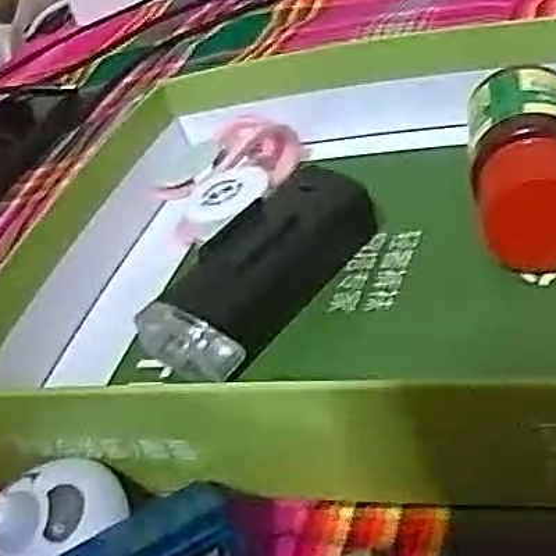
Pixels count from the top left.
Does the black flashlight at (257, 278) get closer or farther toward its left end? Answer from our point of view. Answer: Closer.
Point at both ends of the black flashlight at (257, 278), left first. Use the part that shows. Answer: (159, 378) and (360, 182)
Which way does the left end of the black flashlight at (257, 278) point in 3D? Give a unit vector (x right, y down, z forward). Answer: x=-0.65, y=0.63, z=-0.43
